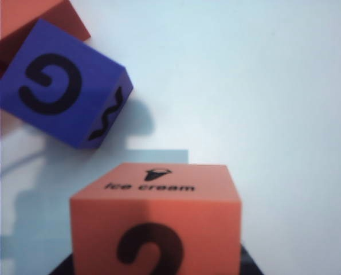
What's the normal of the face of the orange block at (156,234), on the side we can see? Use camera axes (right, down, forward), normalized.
[-0.10, 0.08, -0.99]
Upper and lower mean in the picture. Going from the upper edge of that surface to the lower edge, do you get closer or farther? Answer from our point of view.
farther
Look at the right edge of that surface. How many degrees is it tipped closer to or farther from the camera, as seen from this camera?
9 degrees closer to the camera
